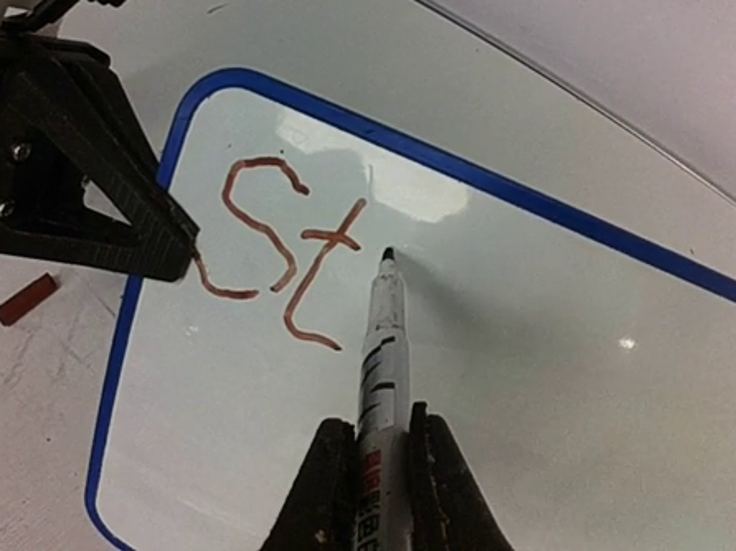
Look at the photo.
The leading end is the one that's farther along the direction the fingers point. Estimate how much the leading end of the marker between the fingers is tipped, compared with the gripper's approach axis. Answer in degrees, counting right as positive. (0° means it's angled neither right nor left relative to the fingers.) 2
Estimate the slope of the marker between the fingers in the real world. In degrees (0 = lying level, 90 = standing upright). 22 degrees
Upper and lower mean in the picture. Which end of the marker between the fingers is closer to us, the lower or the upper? the lower end
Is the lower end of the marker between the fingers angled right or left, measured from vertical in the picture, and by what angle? left by 2 degrees
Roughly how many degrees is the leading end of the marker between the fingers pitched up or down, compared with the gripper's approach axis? down by 6 degrees
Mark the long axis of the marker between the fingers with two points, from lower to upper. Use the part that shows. [380, 550] and [388, 248]
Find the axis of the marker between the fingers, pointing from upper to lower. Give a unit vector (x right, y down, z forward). x=-0.04, y=0.54, z=-0.84
